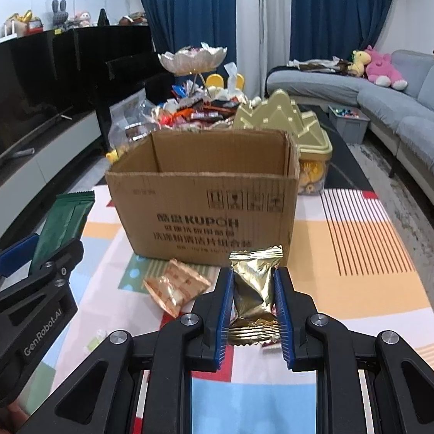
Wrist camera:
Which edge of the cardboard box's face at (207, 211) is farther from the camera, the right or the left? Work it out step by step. Normal (right, down, forward): x=-0.21, y=0.65, z=-0.73
Result: the left edge
